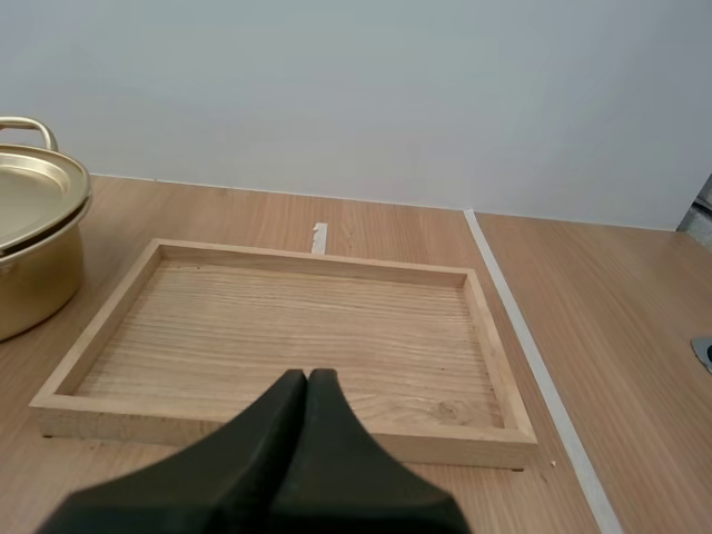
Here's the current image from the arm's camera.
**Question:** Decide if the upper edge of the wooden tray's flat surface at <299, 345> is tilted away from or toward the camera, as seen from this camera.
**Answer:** Away from the camera.

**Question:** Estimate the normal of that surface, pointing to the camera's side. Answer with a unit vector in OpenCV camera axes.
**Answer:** x=0.11, y=-0.81, z=-0.58

